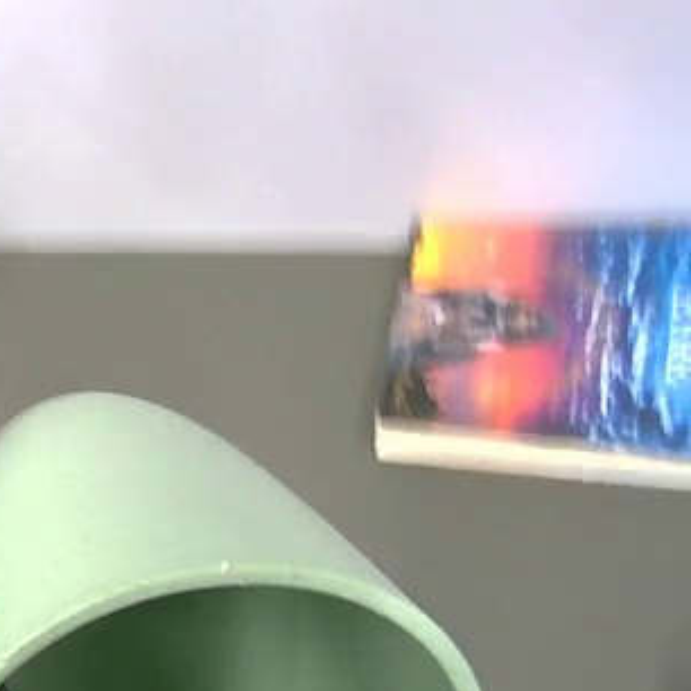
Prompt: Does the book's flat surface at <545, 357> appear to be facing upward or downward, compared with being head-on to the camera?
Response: upward

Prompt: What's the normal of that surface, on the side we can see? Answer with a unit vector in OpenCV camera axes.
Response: (-0.02, -0.53, -0.85)

